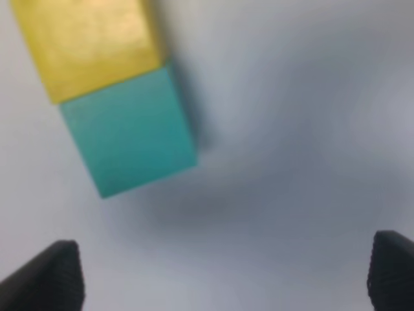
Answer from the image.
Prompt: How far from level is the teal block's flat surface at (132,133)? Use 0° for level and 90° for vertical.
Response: 1 degree

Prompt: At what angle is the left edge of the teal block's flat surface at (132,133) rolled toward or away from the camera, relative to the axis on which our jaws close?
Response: toward by 6 degrees

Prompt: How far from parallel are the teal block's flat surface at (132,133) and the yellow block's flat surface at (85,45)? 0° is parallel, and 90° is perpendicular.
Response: 0 degrees

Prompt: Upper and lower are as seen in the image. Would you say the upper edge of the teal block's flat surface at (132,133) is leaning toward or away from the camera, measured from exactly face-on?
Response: toward

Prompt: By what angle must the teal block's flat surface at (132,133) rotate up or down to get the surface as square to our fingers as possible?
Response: turn it down by 4 degrees

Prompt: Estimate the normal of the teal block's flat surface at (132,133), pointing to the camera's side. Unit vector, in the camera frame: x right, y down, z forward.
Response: (0.10, 0.31, -0.95)

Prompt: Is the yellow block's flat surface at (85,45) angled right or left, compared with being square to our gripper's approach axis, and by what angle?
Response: right by 5 degrees

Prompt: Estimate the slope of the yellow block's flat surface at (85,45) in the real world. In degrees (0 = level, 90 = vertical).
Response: 1 degree

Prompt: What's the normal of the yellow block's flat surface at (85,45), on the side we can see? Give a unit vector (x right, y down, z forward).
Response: (0.10, 0.30, -0.95)

